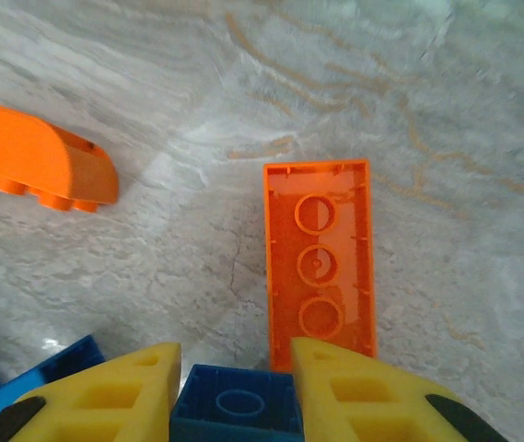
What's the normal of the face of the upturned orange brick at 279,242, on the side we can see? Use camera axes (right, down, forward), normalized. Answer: [0.01, -0.08, -1.00]
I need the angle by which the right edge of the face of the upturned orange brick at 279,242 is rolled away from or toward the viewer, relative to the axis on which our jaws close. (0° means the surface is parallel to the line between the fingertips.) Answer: 4 degrees toward
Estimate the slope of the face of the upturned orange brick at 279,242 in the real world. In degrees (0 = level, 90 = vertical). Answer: 4 degrees
